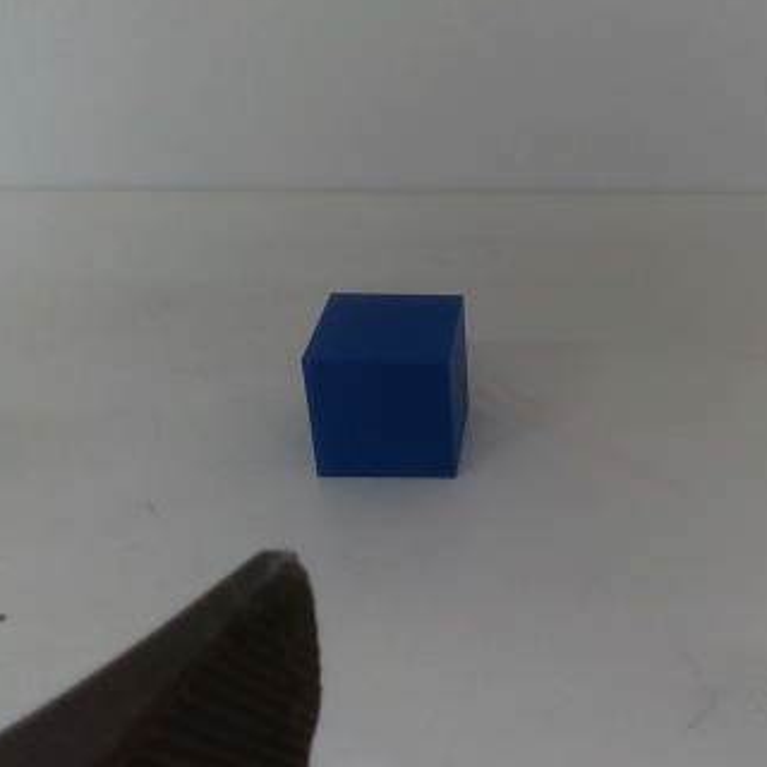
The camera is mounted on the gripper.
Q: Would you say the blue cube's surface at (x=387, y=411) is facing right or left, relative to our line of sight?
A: left
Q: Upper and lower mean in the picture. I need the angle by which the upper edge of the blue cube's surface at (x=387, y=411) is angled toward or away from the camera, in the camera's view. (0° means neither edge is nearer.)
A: 38° toward the camera
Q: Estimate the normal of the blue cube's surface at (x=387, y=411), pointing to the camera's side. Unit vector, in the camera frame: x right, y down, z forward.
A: [-0.13, 0.59, -0.80]
